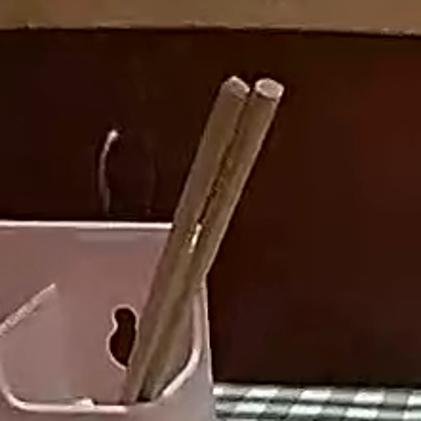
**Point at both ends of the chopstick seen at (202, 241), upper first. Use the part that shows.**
(274, 80) and (131, 403)

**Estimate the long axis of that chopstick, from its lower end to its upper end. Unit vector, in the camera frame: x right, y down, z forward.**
(0.29, -0.66, -0.69)

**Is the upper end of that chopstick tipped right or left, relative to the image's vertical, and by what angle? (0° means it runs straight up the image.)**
24 degrees right

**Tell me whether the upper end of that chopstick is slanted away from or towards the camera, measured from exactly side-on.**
towards

